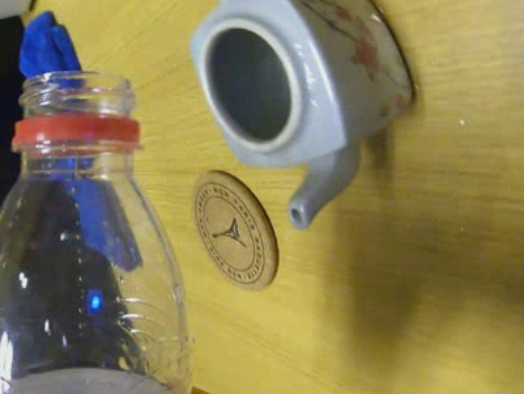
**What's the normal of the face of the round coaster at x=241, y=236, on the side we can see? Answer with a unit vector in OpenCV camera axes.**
x=-0.75, y=0.35, z=-0.56

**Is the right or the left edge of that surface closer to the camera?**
right

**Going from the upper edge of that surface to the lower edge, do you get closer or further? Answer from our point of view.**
further

